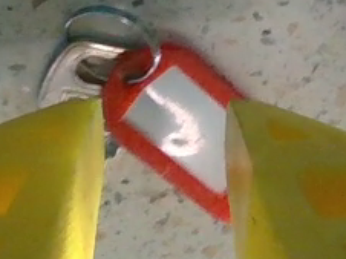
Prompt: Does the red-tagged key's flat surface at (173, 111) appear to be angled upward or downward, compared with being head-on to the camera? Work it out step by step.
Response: Normal (right, down, forward): x=0.15, y=0.64, z=-0.76
Result: Down

